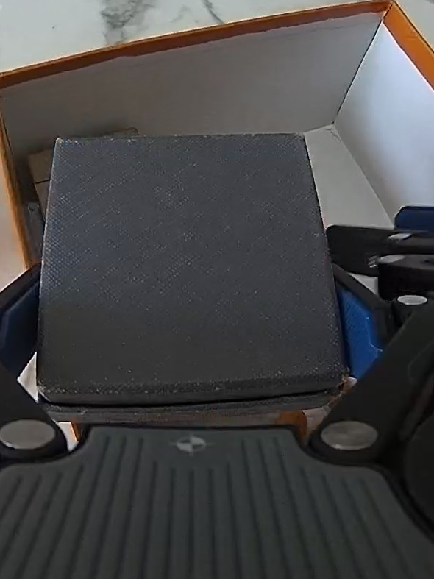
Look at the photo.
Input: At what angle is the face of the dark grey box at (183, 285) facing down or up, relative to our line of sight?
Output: Up by 15°
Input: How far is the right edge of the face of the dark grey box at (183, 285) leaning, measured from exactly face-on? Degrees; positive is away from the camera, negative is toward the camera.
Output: 0
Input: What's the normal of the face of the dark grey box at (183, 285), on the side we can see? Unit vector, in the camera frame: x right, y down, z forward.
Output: x=0.05, y=-0.25, z=-0.97
